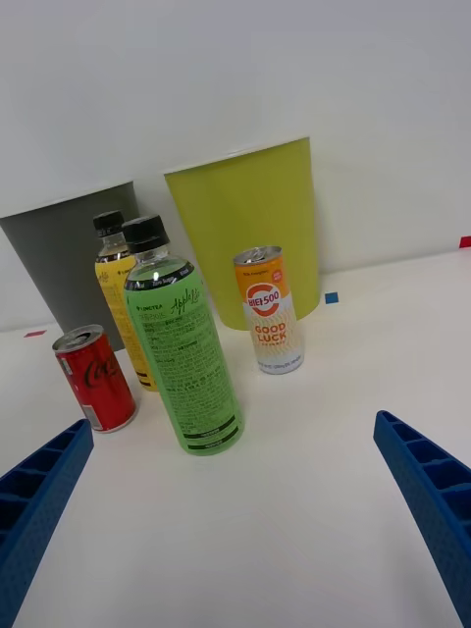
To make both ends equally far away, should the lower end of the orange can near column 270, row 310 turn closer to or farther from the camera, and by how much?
Turn it 25° closer to the camera
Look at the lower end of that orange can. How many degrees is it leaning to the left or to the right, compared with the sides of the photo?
13° right
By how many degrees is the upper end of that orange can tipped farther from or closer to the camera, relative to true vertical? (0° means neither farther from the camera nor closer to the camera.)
0°
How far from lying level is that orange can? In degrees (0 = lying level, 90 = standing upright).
89°
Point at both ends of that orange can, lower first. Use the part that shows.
column 284, row 372 and column 255, row 247
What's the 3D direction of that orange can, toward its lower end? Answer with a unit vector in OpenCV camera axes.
[0.24, 0.88, 0.41]
